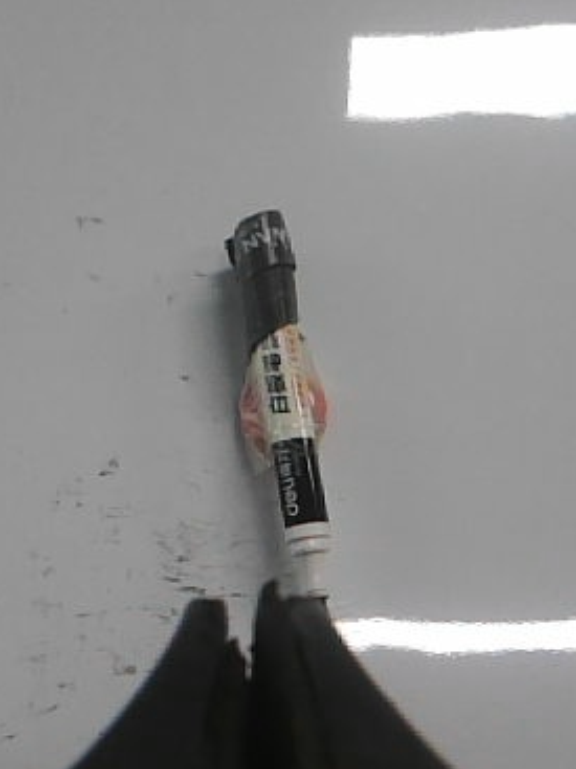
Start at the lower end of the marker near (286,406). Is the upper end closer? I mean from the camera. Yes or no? No.
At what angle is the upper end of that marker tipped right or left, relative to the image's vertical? 9 degrees left.
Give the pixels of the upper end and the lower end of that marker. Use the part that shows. (256,212) and (315,597)
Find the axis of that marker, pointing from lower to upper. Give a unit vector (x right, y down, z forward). (-0.15, -0.95, 0.26)
